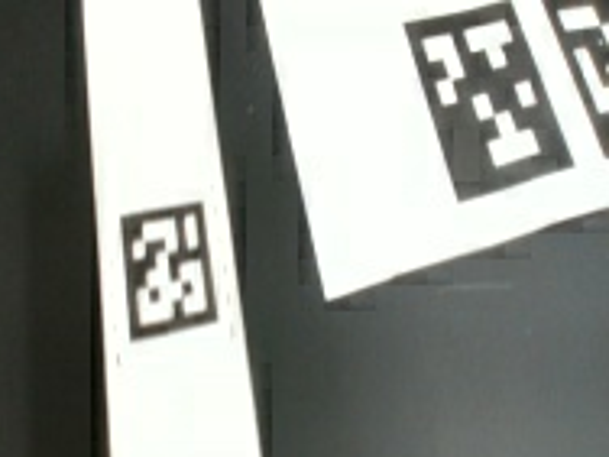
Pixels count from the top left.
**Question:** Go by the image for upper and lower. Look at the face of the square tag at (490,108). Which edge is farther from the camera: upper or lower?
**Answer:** Upper

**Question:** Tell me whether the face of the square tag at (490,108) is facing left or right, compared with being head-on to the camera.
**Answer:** Right

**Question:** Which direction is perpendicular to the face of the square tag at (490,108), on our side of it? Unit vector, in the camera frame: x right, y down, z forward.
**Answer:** [0.20, -0.59, -0.78]

